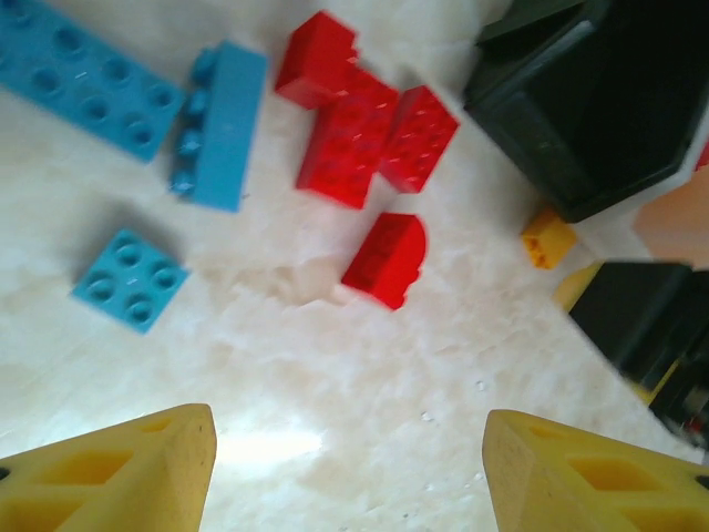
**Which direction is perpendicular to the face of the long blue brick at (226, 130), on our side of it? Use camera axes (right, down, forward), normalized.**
(0.49, 0.14, -0.86)

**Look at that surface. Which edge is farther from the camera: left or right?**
right

